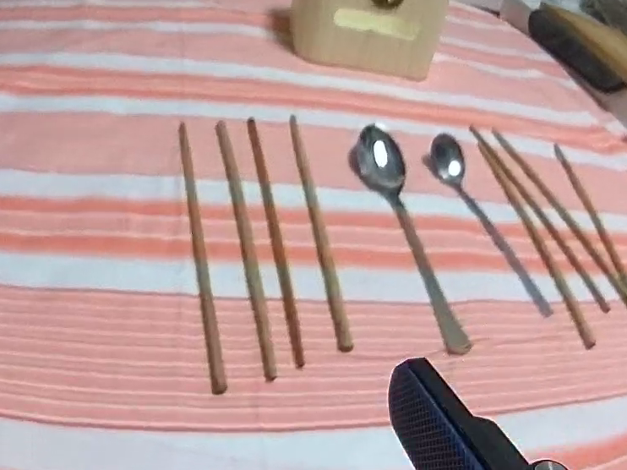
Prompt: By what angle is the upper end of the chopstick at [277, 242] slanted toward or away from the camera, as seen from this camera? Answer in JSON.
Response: {"direction": "away", "degrees": 48}

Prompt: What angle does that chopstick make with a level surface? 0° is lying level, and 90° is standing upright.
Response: 0 degrees

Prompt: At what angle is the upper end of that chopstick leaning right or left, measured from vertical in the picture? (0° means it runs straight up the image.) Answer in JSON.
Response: {"direction": "left", "degrees": 12}

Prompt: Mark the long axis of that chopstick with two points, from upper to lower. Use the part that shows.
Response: [249, 118] and [301, 367]

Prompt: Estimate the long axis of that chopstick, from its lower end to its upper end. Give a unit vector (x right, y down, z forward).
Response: x=-0.20, y=-0.69, z=0.70

